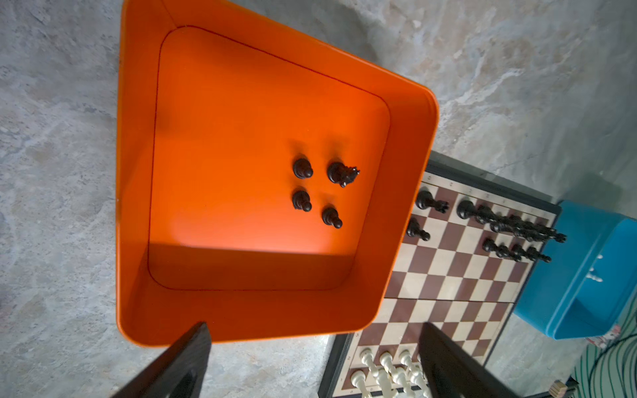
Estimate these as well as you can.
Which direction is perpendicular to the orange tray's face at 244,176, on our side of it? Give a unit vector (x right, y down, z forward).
(0.33, 0.27, -0.91)
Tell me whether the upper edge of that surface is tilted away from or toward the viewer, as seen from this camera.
Toward the viewer.
